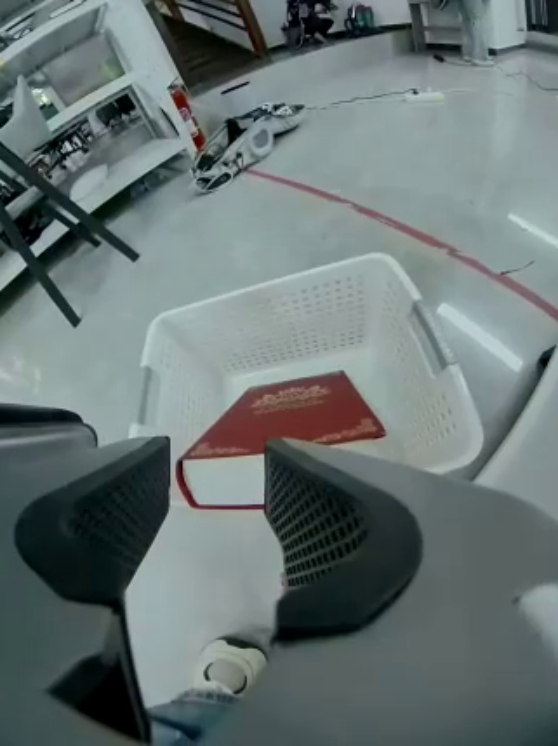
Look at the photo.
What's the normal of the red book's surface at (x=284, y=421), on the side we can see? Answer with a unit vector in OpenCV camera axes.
(-0.23, -0.96, -0.17)
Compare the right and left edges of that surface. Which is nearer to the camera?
Right.
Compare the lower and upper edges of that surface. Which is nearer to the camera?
Lower.
